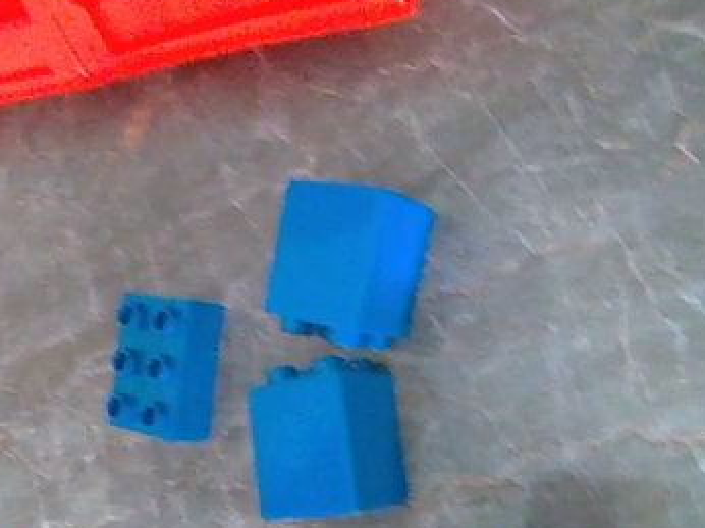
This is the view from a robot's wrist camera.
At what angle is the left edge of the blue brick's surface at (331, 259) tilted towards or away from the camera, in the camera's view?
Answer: away from the camera by 31 degrees
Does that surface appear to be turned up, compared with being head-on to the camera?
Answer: yep
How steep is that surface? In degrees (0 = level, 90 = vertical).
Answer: 0 degrees
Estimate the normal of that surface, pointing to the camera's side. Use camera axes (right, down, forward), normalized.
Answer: x=-0.48, y=-0.14, z=-0.86
